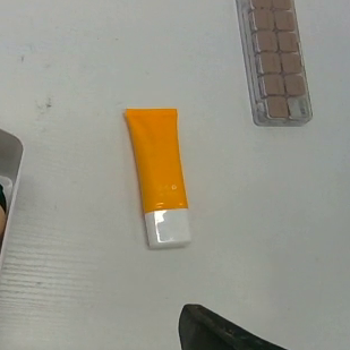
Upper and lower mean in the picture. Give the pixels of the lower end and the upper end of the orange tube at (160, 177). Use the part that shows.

(171, 248) and (149, 104)

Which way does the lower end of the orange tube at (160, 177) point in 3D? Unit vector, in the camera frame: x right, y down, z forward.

x=0.16, y=0.92, z=-0.35

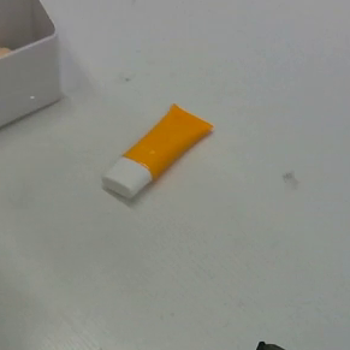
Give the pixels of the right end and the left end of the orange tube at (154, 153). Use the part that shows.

(199, 110) and (111, 194)

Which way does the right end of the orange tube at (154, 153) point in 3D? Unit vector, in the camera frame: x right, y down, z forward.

x=0.55, y=-0.55, z=0.63

